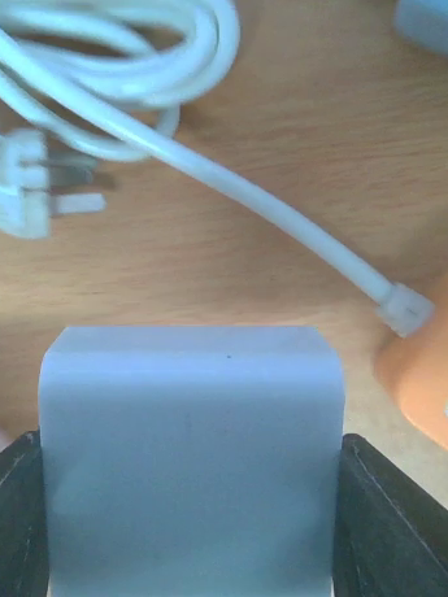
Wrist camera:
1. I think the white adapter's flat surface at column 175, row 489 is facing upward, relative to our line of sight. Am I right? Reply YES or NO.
NO
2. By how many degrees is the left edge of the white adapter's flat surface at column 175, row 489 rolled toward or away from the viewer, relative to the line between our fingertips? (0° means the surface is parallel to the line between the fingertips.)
Toward the viewer by 1°
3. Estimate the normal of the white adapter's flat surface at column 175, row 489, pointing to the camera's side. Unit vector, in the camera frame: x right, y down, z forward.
[0.08, 0.17, -0.98]
